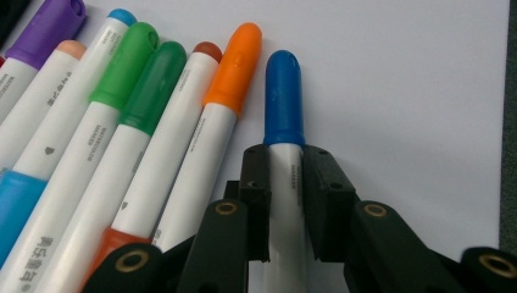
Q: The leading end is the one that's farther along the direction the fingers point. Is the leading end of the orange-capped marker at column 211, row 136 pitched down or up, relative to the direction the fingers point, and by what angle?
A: up by 54°
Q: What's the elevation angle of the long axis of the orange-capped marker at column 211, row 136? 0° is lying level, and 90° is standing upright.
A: 0°
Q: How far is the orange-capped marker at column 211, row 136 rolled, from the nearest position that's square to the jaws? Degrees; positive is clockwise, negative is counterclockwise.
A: 19
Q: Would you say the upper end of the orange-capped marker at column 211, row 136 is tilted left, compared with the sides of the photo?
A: no
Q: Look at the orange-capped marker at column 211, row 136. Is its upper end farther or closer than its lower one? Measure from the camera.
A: farther
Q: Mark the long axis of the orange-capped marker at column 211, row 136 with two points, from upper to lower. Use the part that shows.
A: column 252, row 23 and column 170, row 252
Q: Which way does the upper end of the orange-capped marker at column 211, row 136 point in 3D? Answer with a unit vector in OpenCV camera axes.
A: (0.27, -0.91, 0.30)
